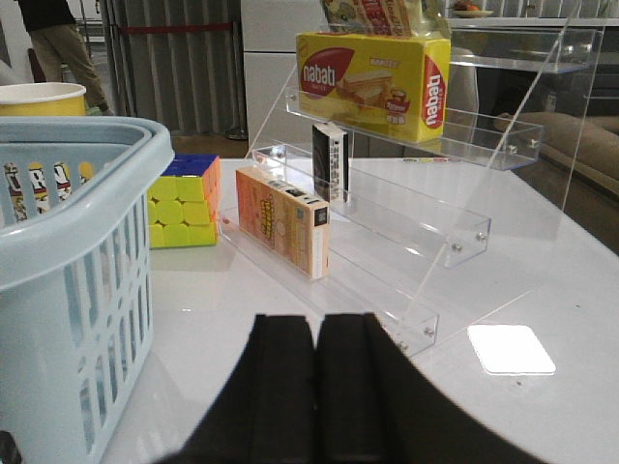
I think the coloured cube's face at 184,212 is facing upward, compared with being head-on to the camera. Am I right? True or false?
false
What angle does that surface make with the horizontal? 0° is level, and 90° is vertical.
87°
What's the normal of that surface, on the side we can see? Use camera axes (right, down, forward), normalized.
(0.04, 0.48, -0.88)
